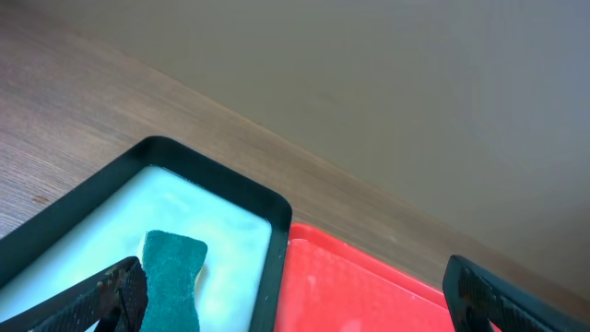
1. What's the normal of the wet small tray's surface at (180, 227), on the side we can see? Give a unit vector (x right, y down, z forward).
x=0.47, y=-0.76, z=-0.45
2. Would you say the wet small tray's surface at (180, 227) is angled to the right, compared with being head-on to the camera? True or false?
True
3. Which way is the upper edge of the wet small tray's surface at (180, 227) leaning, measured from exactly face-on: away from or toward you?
Away
